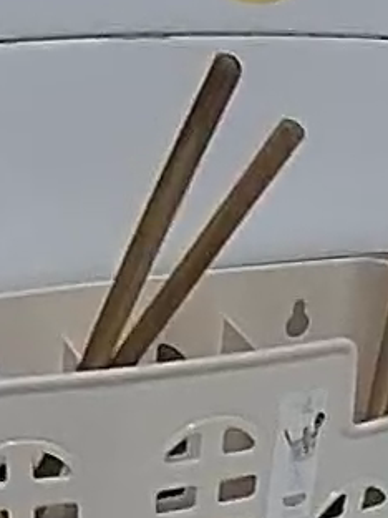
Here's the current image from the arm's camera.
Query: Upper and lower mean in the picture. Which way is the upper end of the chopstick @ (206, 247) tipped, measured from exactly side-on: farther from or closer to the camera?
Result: closer
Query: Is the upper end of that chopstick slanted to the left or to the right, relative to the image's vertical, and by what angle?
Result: right by 36 degrees
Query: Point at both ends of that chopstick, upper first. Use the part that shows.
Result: (296, 122) and (117, 373)
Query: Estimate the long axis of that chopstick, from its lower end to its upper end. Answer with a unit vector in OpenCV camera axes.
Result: [0.52, -0.73, -0.44]
